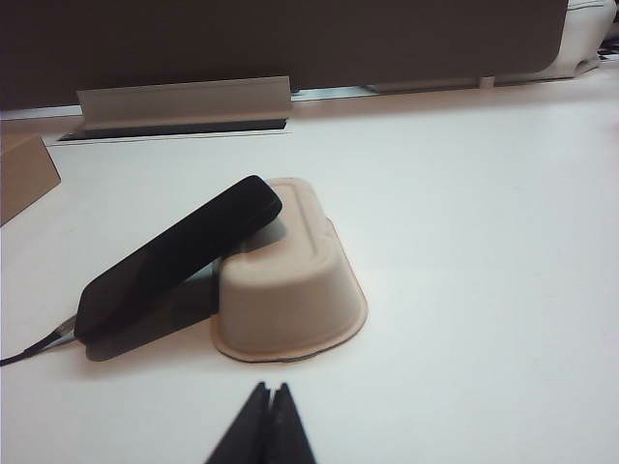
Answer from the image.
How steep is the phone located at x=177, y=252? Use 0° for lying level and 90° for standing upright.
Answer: 21 degrees.
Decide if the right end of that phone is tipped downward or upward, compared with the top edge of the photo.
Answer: Upward.
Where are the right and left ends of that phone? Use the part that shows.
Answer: x=269, y=185 and x=71, y=331
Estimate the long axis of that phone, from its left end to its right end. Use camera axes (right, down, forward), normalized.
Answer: [0.79, -0.61, 0.12]
